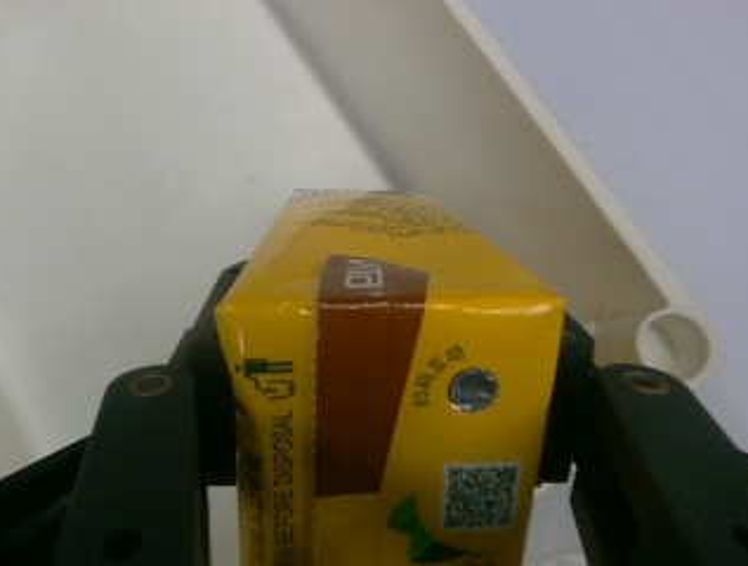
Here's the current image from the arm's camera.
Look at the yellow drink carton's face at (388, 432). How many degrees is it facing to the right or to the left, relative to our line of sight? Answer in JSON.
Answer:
{"direction": "right", "degrees": 6}
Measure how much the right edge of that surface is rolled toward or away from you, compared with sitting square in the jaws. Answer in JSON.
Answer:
{"direction": "none", "degrees": 0}
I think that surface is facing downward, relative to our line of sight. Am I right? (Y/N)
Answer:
Y
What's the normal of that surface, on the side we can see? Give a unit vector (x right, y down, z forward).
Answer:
[0.07, 0.25, -0.97]
